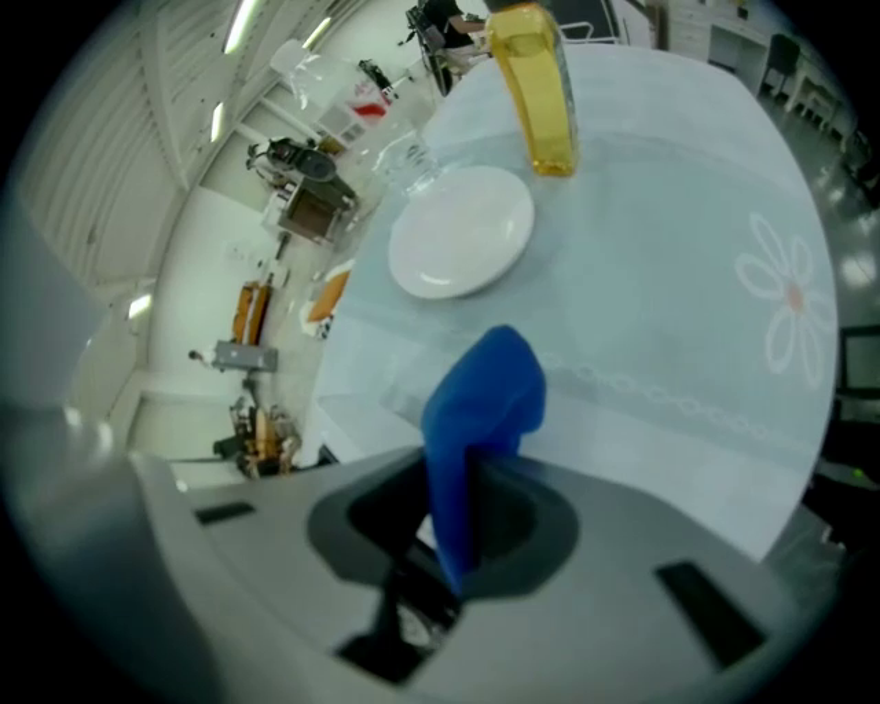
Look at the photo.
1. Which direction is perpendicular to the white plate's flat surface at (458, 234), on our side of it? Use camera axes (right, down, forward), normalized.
x=-0.53, y=-0.09, z=-0.84
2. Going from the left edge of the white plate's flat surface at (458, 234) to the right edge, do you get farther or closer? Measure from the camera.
closer
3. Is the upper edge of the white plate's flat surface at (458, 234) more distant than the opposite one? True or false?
true
